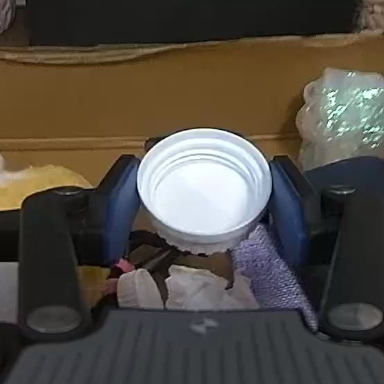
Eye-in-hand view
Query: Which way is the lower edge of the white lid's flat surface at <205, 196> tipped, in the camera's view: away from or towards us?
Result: towards
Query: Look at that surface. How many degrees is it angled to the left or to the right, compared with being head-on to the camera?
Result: 2 deg right
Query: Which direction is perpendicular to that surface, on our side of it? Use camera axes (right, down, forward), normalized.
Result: (0.00, -0.47, -0.88)
